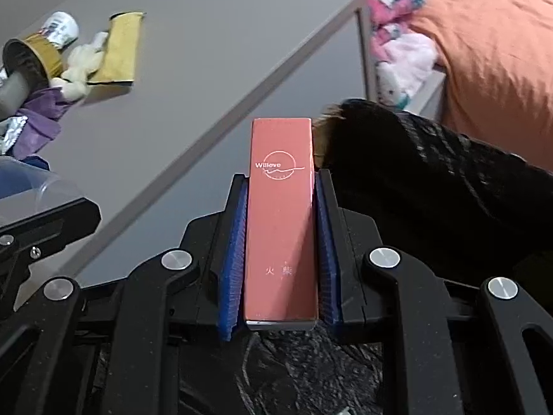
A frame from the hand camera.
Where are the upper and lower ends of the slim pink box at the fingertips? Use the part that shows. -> (280, 118) and (283, 329)
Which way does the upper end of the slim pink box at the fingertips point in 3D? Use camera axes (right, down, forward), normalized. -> [0.00, -0.90, 0.43]
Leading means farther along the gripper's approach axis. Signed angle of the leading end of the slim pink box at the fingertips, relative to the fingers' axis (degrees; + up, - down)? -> 32
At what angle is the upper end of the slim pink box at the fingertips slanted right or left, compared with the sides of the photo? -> 1° left.
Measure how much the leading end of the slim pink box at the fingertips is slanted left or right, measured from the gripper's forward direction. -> 1° left.
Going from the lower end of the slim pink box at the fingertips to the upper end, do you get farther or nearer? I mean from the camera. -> Farther.
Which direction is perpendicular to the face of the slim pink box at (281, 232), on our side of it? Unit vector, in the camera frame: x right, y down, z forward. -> [-0.08, -0.43, -0.90]
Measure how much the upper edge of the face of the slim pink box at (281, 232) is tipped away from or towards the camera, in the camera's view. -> 22° away.
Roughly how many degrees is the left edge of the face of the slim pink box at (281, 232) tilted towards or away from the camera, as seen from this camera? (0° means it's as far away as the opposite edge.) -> 4° away.
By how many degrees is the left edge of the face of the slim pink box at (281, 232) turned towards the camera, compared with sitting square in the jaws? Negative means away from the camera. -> -4
